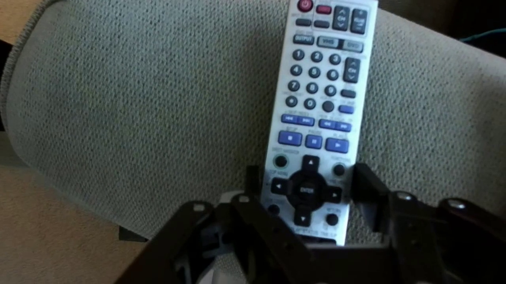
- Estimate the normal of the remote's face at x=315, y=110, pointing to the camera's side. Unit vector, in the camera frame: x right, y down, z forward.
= (-0.05, -0.05, -1.00)
